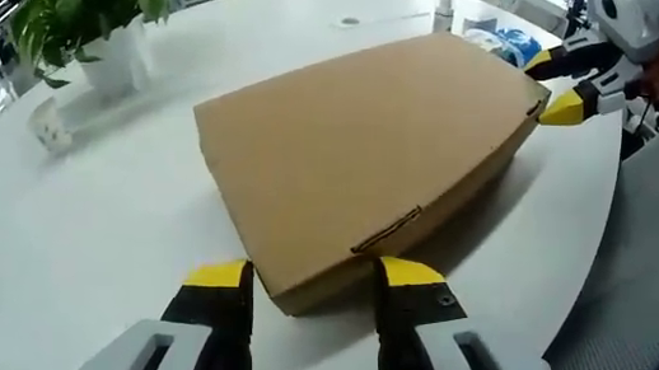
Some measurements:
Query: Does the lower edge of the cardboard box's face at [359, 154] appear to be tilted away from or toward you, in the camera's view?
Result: toward me
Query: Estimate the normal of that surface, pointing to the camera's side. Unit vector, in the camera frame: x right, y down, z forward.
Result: (-0.01, -0.59, -0.81)
